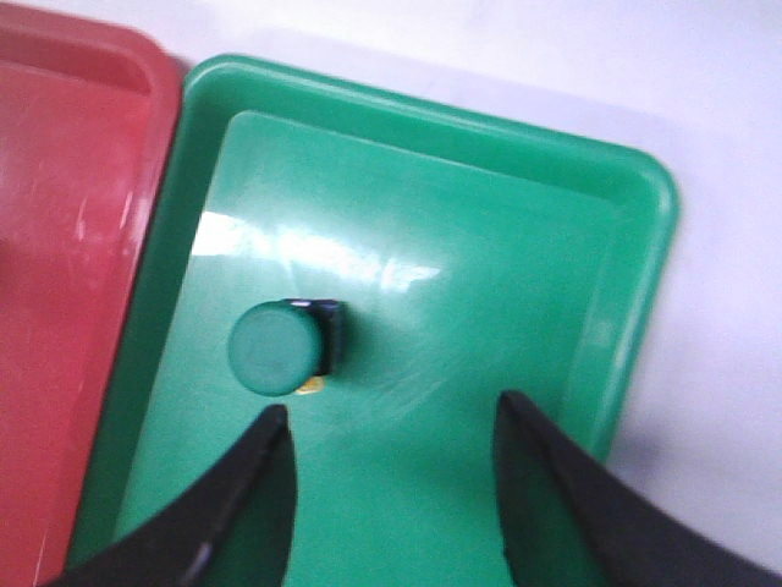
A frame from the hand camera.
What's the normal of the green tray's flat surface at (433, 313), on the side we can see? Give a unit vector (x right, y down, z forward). [-0.07, -0.01, -1.00]
